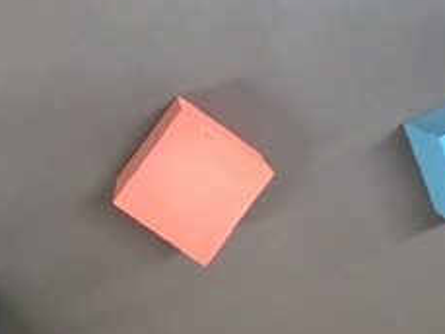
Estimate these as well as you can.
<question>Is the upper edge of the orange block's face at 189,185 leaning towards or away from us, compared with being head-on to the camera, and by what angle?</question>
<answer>11 degrees towards</answer>
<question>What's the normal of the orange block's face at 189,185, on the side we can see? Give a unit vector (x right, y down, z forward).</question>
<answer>[0.07, 0.17, -0.98]</answer>
